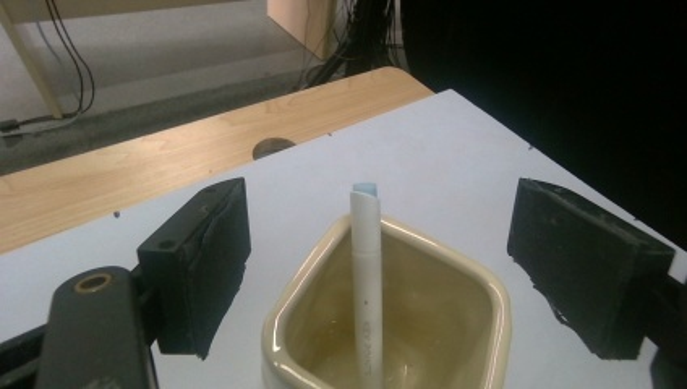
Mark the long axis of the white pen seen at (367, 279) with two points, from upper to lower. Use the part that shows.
(364, 183) and (371, 388)

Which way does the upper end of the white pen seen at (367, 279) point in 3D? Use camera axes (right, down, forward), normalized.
(-0.05, -0.98, -0.18)

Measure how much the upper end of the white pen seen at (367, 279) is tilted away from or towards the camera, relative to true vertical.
away by 33 deg

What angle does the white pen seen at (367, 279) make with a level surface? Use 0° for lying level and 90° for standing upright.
50 deg

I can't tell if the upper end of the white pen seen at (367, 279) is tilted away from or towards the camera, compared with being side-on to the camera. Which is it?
towards

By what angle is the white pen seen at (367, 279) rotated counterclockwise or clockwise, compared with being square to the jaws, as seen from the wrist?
counterclockwise by 3 deg

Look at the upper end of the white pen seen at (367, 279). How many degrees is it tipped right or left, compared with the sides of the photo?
left by 2 deg

